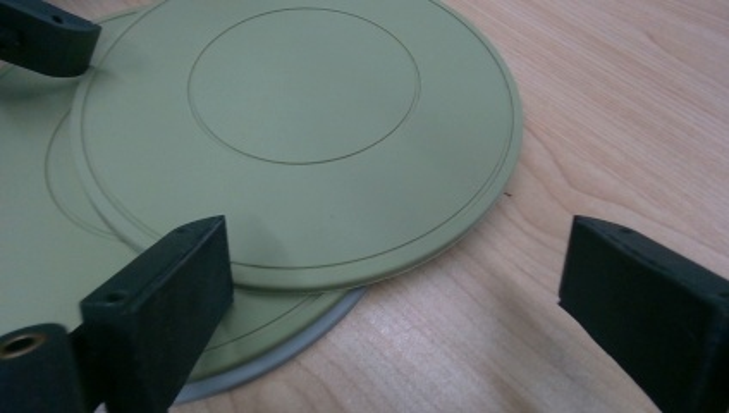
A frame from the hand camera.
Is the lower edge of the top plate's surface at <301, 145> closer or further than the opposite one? closer
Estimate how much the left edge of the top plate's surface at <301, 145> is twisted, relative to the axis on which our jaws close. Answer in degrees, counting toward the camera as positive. 2
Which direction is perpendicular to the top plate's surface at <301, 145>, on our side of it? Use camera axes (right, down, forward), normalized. (0.04, -0.46, -0.89)
